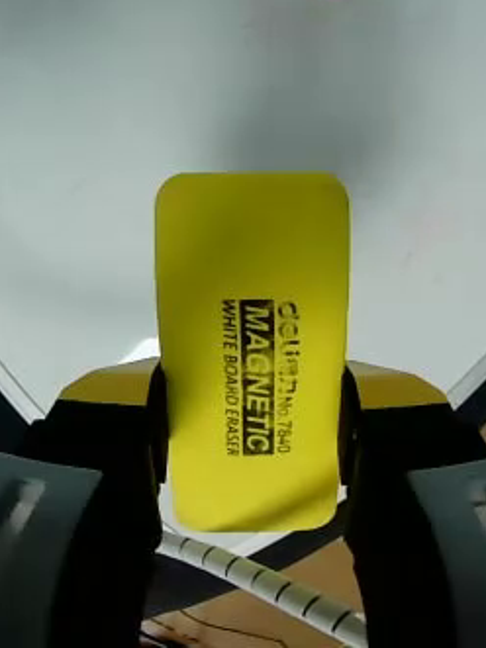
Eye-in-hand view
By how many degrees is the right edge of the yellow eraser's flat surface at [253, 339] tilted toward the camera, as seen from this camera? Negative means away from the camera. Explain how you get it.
Normal (right, down, forward): [0.00, 0.22, -0.98]
Result: -2
